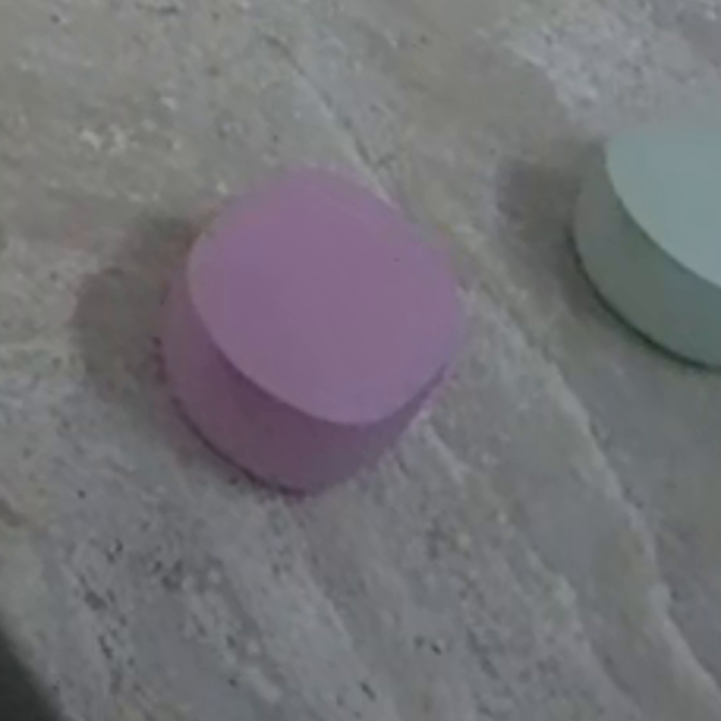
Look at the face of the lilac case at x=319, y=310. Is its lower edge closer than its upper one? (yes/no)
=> yes
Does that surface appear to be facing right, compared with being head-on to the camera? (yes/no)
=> yes
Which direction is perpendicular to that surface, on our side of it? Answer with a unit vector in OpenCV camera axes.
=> (0.38, -0.56, -0.73)
